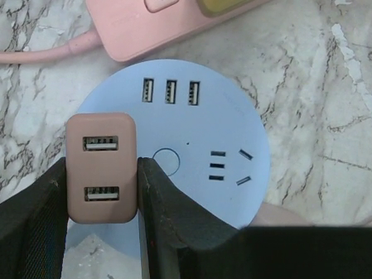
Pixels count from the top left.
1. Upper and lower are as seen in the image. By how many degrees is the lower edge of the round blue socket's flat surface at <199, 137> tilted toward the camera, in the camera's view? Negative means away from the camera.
-3
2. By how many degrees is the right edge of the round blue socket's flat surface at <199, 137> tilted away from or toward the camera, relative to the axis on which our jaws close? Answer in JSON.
{"direction": "toward", "degrees": 4}
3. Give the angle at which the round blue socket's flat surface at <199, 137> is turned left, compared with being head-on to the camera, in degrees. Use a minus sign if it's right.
-9
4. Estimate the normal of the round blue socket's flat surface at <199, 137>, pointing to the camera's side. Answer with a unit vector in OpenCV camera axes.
x=0.12, y=0.06, z=-0.99
